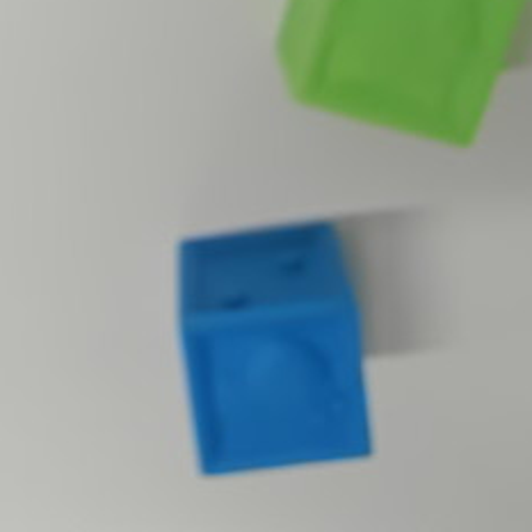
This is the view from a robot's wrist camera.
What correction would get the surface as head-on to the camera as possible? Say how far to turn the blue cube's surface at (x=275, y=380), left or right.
turn it left by 5 degrees
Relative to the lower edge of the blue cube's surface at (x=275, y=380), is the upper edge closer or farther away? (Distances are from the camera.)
closer
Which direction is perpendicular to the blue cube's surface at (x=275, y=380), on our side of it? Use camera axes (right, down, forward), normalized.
x=0.07, y=0.47, z=-0.88
